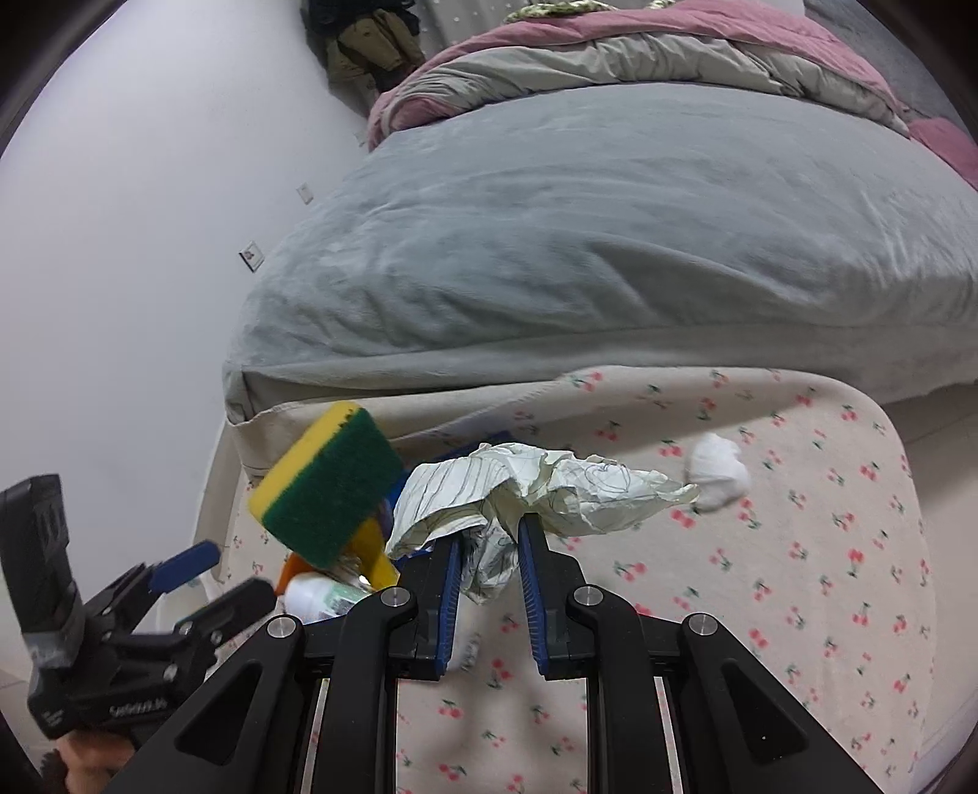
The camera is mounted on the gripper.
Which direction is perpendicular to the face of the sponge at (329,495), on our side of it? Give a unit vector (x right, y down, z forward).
x=0.68, y=0.18, z=-0.71
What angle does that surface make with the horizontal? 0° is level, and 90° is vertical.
75 degrees.
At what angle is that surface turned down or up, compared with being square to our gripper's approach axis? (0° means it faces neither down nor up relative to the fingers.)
Down by 4 degrees.
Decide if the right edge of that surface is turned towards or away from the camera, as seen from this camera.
Away.
